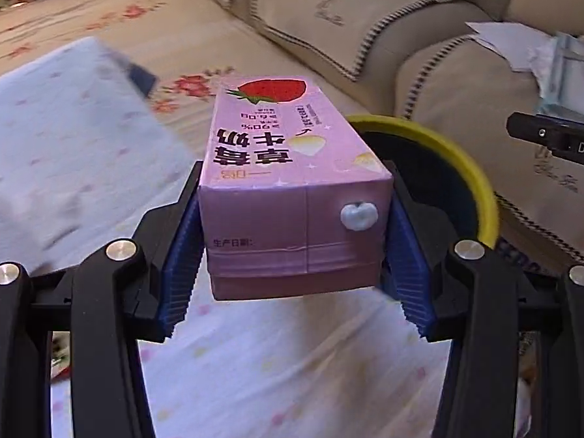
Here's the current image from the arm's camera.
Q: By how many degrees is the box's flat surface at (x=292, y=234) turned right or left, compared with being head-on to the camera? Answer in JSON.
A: {"direction": "right", "degrees": 4}
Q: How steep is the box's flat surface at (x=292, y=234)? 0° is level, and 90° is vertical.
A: 61 deg.
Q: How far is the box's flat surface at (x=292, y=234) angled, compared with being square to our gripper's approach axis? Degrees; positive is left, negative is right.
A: -2
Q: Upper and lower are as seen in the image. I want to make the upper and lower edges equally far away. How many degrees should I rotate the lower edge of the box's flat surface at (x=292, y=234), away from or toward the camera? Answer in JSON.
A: {"turn": "toward", "degrees": 30}
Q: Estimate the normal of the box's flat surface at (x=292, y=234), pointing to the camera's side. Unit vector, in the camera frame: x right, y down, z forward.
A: [0.06, 0.47, -0.88]
